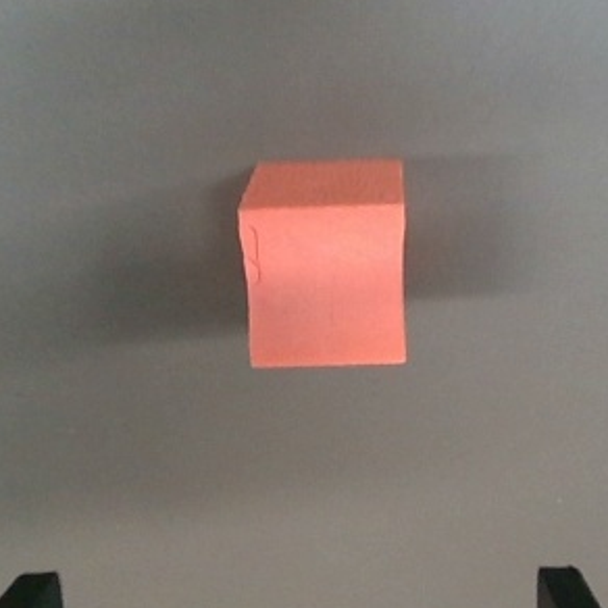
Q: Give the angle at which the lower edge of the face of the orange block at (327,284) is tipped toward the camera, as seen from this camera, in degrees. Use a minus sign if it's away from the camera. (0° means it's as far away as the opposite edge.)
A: -21
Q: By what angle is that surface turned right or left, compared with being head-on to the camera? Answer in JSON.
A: {"direction": "left", "degrees": 4}
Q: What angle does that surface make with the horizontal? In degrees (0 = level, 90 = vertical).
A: 3 degrees
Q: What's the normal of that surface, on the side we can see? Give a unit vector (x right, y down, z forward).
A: x=-0.09, y=0.38, z=-0.92
